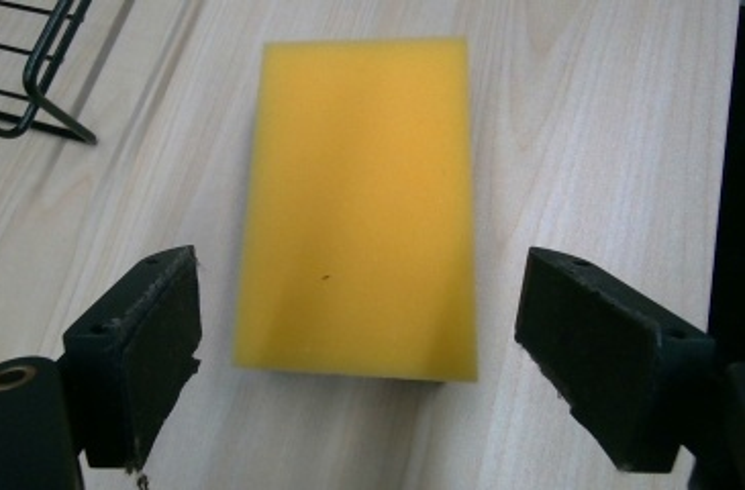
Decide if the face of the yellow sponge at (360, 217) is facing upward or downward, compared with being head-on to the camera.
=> up
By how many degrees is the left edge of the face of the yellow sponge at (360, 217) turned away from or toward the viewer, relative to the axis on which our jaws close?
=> away by 6°
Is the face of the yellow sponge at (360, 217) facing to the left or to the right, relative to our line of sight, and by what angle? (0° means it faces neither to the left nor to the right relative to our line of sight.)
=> left by 1°
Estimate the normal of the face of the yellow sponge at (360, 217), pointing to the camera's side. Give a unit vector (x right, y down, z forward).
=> (0.00, -0.25, -0.97)
